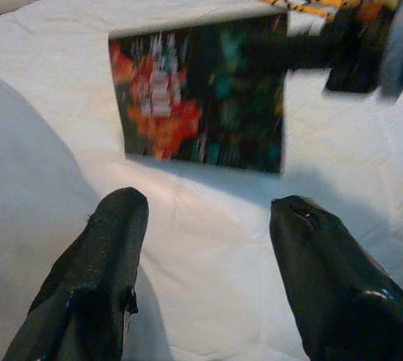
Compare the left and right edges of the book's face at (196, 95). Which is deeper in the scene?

the left edge

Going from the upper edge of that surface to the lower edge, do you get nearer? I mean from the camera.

no

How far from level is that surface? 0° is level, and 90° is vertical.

72 deg

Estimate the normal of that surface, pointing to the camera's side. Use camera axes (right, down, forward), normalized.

[-0.46, 0.43, -0.78]

